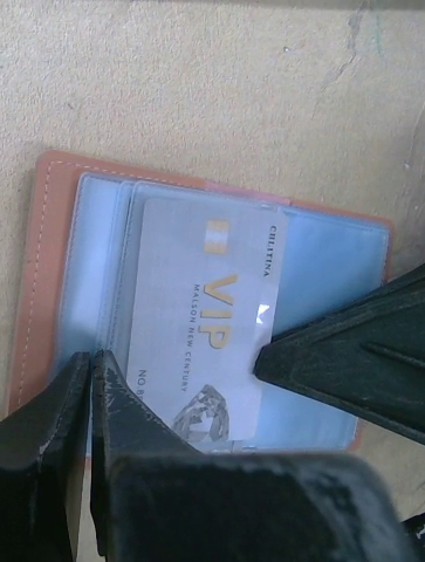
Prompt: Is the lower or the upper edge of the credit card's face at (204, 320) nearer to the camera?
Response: Upper.

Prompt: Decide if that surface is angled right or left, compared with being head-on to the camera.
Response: Right.

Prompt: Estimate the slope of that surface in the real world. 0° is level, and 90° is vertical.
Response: 3 deg.

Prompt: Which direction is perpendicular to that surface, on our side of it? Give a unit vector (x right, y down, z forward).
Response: (0.50, 0.14, -0.85)

